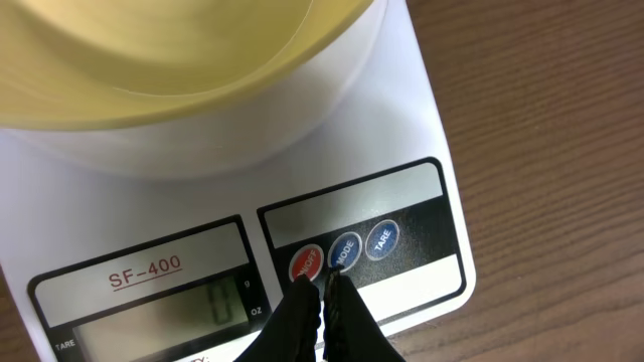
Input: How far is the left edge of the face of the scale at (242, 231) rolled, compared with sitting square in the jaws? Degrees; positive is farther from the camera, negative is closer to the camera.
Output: -10
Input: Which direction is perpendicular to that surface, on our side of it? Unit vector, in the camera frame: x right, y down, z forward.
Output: (0.16, 0.07, -0.98)
